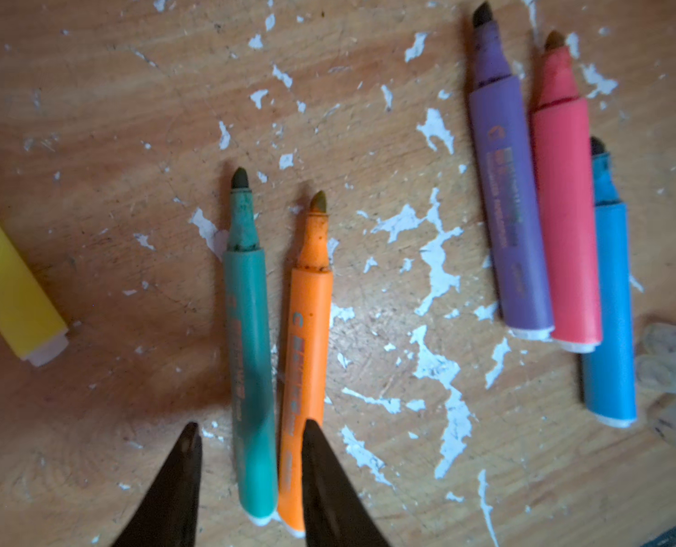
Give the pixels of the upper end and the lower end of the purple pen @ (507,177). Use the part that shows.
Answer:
(482,3) and (530,339)
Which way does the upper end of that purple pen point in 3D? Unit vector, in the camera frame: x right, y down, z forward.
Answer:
x=-0.23, y=-0.94, z=-0.27
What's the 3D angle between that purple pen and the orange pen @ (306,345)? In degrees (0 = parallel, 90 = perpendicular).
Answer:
22°
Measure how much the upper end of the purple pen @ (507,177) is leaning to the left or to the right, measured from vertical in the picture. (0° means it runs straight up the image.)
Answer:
To the left by 8°
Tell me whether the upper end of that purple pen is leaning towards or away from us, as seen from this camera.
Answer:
Towards us
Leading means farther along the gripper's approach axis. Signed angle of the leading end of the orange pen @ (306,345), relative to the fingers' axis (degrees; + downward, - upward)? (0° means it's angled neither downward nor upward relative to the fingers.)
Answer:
-71
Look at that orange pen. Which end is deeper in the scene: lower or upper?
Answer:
The lower end
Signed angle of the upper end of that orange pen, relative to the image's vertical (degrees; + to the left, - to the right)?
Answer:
-6
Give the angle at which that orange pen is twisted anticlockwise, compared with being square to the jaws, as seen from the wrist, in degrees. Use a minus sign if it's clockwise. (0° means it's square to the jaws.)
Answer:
-5
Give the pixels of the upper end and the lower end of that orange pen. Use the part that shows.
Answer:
(323,191) and (286,533)
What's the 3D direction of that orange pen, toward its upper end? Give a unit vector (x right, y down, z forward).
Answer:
x=0.12, y=-0.98, z=-0.13
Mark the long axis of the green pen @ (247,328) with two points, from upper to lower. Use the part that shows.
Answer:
(238,168) and (259,526)
